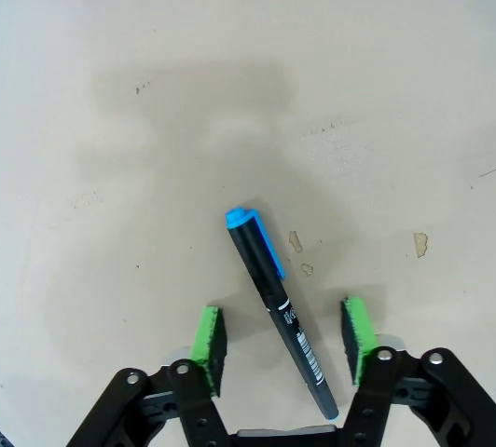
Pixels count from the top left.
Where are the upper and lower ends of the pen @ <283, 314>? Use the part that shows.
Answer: <235, 208> and <333, 418>
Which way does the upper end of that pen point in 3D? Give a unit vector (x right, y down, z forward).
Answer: [-0.39, -0.88, -0.26]
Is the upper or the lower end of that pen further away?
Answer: The lower end
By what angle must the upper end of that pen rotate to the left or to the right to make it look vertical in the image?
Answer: Turn it 25° to the right
